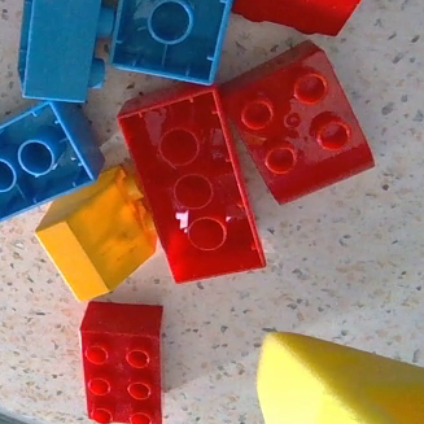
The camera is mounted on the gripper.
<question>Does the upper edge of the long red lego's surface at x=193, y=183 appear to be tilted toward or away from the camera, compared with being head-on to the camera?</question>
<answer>toward</answer>
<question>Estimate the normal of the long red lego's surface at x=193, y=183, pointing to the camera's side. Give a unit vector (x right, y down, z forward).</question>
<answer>[0.05, 0.41, -0.91]</answer>
